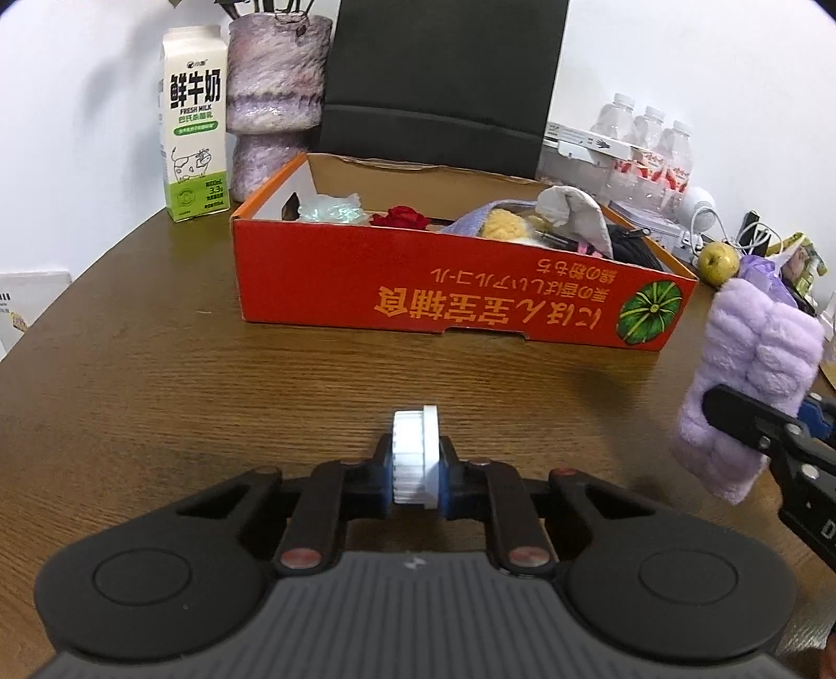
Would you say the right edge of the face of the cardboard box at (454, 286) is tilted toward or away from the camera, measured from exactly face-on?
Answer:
Away
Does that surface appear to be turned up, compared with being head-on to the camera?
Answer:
No
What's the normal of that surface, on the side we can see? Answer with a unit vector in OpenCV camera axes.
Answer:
[0.07, 0.63, -0.77]
